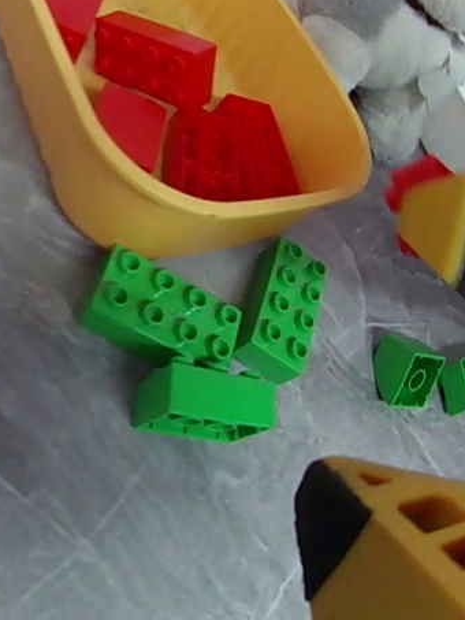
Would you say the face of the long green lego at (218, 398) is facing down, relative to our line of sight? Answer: no
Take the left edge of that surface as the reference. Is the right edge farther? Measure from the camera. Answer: yes
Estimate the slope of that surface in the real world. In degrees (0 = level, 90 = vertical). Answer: 2°
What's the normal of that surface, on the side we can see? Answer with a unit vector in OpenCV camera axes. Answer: x=0.55, y=-0.33, z=-0.77
